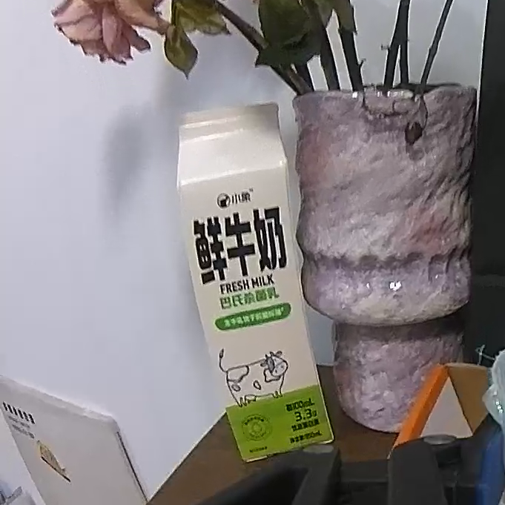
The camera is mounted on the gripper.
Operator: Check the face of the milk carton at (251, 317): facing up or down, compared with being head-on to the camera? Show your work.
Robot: Normal (right, down, forward): [0.03, 0.25, -0.97]
Result: down
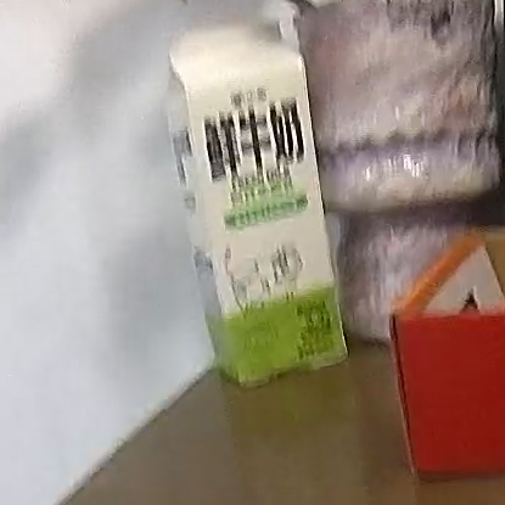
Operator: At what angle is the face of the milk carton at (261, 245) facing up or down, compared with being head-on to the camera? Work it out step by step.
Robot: Normal (right, down, forward): [0.24, 0.05, -0.97]
Result: down by 2 degrees
